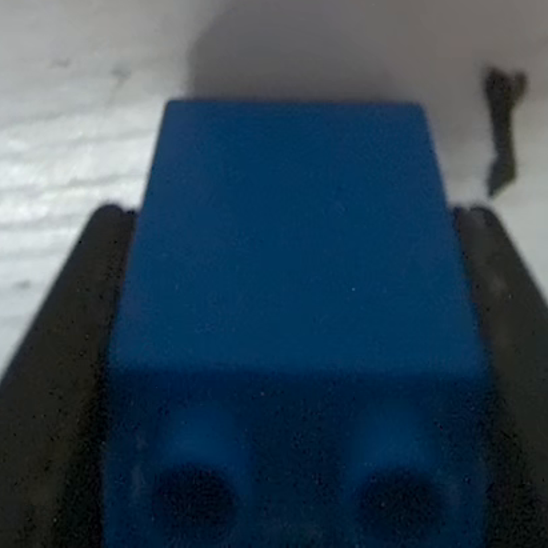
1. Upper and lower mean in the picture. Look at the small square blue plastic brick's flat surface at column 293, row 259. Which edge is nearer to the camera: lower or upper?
The lower edge
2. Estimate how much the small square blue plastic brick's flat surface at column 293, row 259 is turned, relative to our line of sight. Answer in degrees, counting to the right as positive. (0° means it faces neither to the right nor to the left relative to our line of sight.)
1
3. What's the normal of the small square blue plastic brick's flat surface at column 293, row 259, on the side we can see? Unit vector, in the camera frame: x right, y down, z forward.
(0.01, -0.79, -0.61)
